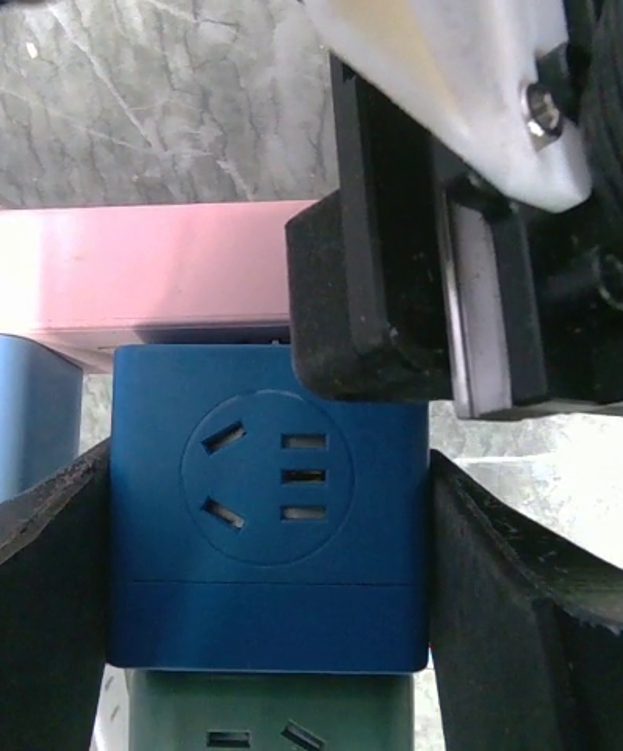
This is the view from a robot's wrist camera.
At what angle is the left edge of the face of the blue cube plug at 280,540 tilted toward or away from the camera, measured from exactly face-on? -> Away by 5 deg.
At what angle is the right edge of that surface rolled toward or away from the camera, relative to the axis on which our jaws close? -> Toward by 3 deg.
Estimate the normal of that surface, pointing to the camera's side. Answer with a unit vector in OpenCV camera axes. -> (-0.04, -0.15, -0.99)
